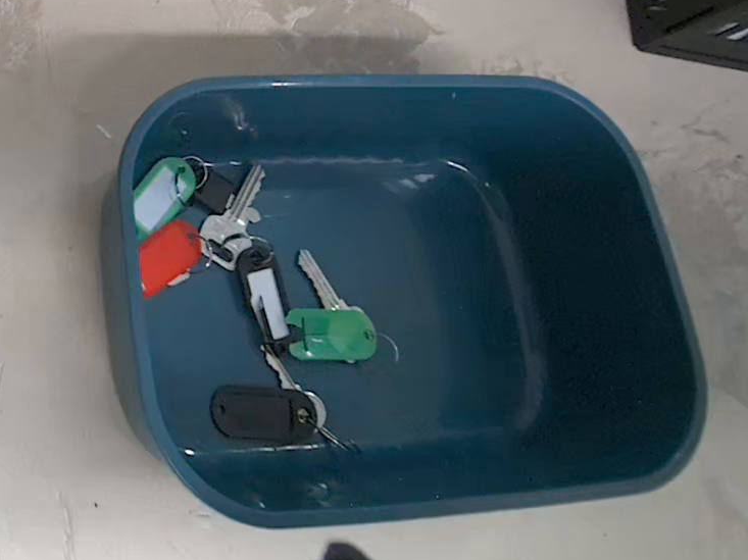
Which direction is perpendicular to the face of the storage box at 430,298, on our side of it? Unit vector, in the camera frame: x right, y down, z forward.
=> [0.59, -0.17, -0.79]
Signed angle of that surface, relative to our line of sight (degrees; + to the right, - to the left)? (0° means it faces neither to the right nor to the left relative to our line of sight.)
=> 40
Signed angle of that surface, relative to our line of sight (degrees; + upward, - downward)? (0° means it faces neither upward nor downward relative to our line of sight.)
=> 12
